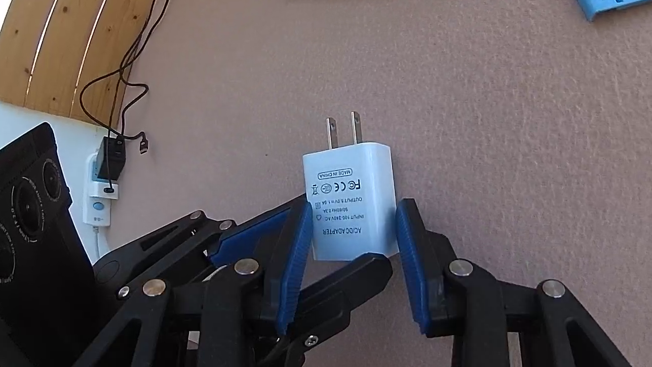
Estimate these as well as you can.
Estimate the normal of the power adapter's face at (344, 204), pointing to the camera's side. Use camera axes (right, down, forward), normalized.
x=-0.57, y=0.01, z=-0.82
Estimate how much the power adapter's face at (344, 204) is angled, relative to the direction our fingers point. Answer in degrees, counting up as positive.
24
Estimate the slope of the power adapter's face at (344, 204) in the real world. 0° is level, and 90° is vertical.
4°.
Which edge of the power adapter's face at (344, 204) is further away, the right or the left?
Left.
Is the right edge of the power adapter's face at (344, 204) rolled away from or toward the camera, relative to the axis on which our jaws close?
Toward.
